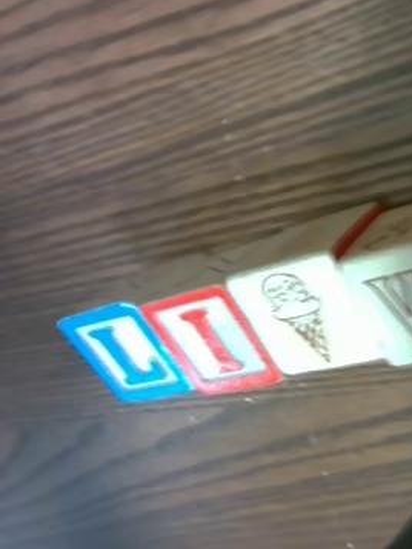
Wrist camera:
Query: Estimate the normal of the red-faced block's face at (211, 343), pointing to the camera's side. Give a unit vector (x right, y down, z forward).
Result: x=-0.60, y=0.47, z=-0.65
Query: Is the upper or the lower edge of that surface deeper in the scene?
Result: The lower edge
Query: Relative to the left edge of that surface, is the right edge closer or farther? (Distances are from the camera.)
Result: Closer
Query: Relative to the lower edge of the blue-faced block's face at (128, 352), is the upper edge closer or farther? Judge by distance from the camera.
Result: Closer
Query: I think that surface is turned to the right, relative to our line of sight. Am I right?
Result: No
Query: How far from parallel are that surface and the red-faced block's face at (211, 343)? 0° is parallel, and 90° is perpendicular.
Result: 1 degree
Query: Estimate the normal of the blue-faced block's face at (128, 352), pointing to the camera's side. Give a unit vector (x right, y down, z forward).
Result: x=-0.60, y=0.48, z=-0.64
